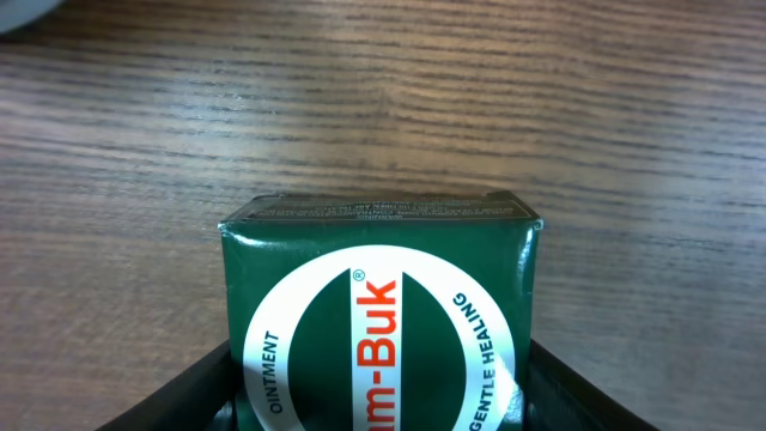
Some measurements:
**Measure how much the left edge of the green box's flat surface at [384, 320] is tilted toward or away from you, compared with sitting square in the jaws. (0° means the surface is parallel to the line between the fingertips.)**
0°

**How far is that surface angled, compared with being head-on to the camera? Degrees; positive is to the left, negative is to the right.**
0

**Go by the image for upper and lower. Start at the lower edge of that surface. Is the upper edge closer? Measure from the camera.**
yes

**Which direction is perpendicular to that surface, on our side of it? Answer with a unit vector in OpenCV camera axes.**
(-0.01, 0.19, -0.98)

